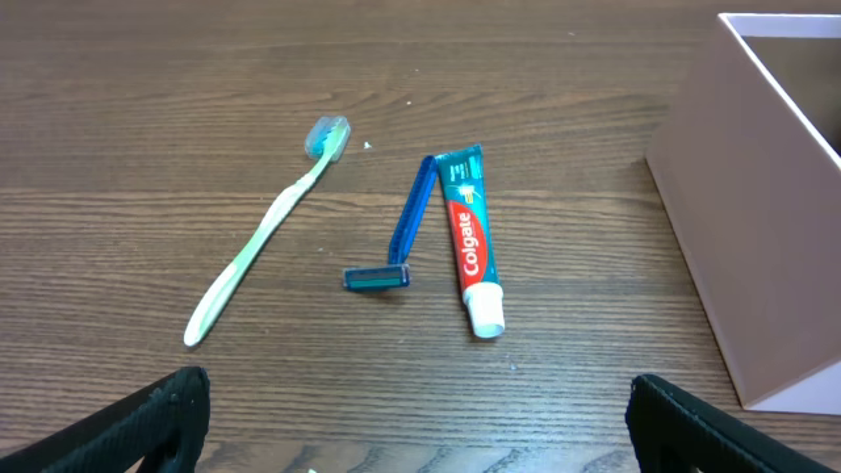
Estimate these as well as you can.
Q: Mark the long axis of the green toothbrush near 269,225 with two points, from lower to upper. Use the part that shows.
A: 182,343 and 348,120
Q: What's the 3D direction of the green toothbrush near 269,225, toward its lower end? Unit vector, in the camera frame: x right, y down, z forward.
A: [-0.36, 0.75, -0.55]
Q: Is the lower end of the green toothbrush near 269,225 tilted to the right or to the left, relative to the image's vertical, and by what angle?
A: 37 degrees to the left.
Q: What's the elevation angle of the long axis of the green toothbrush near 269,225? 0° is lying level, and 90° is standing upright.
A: 2 degrees.
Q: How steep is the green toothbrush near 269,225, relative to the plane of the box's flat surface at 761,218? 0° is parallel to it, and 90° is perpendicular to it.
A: 17 degrees.
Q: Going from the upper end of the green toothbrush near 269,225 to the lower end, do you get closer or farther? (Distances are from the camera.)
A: Closer.
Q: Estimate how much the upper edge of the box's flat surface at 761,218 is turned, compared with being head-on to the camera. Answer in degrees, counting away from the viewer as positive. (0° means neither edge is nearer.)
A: 5
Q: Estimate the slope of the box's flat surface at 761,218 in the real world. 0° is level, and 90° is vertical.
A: 90 degrees.
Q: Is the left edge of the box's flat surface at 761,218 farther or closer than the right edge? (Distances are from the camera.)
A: Farther.
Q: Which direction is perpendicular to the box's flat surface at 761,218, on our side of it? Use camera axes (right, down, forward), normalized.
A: [-1.00, -0.05, 0.06]
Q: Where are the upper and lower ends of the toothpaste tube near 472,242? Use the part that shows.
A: 455,149 and 488,338
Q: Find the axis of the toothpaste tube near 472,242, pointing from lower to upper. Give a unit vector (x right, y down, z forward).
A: [-0.06, -0.77, 0.64]
